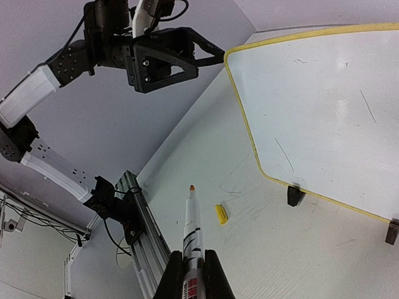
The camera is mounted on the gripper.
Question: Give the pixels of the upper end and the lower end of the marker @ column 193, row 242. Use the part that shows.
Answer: column 192, row 185 and column 194, row 298

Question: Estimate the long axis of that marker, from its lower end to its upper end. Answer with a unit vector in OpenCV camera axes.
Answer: [-0.04, -0.48, 0.88]

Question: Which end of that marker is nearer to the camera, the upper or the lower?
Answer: The lower end

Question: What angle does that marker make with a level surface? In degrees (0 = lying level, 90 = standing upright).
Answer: 12 degrees

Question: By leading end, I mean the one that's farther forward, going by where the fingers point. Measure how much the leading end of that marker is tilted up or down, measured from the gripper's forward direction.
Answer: 2 degrees up

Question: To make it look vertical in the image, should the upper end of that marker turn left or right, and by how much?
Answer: Turn it 1 degree right

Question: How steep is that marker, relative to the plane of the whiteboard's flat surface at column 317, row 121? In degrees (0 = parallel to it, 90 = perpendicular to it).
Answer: 34 degrees

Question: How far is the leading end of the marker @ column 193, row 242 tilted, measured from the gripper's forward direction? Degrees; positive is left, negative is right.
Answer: 1

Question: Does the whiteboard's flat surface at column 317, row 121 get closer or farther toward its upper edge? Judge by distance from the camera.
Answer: Closer

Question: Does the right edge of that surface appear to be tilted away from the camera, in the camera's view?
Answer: No

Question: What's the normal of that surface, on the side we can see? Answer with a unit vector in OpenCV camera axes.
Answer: [-0.75, 0.54, -0.37]

